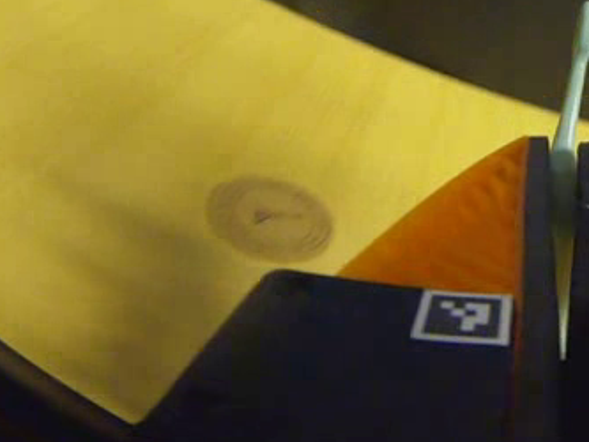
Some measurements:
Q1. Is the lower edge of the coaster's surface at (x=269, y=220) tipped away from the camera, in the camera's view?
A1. no

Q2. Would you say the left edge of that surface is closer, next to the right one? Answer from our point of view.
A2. yes

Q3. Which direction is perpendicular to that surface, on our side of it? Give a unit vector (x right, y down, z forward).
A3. x=0.20, y=-0.56, z=-0.81

